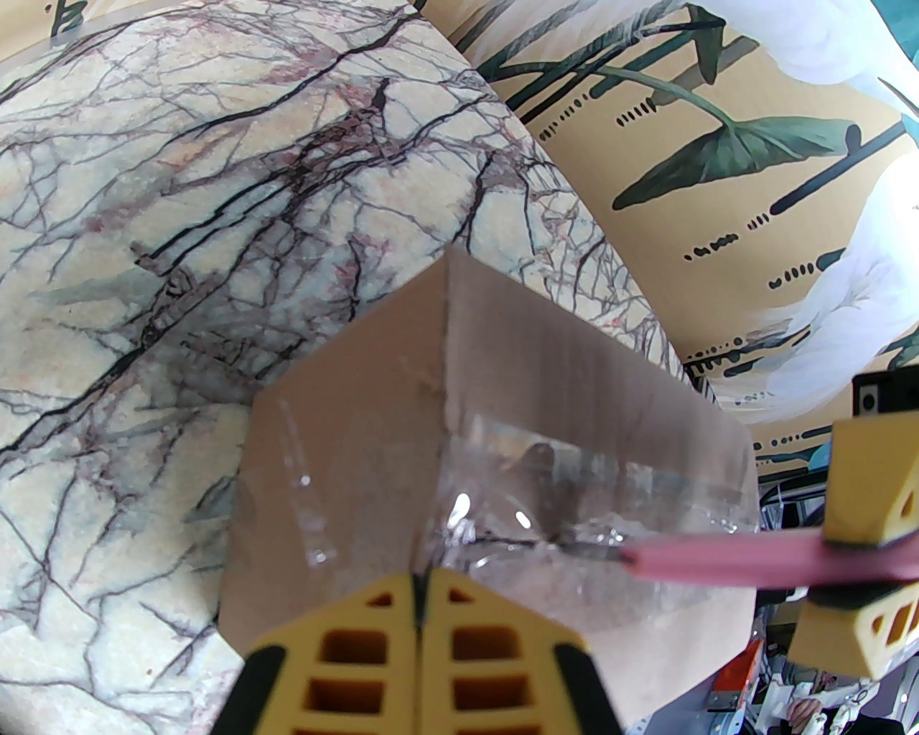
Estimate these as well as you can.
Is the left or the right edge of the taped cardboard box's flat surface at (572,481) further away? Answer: the right edge
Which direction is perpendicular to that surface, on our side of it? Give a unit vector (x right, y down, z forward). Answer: (0.61, -0.23, -0.76)
